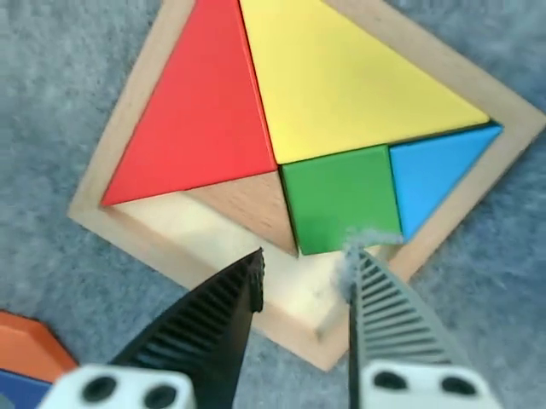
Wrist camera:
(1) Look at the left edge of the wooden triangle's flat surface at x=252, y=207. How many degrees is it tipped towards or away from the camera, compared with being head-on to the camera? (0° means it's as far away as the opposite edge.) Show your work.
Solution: Normal (right, down, forward): (-0.15, 0.32, -0.94)
Result: away by 12°
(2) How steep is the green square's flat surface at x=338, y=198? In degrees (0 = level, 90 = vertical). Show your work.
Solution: Normal (right, down, forward): (-0.13, 0.31, -0.94)
Up: (-0.13, 0.31, -0.94)
Result: 1°
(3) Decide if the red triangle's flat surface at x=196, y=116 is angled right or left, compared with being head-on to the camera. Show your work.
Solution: Normal (right, down, forward): (-0.14, 0.30, -0.94)
Result: left
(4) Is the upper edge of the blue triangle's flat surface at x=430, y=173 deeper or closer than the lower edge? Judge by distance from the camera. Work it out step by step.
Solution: Normal (right, down, forward): (-0.12, 0.31, -0.94)
Result: closer
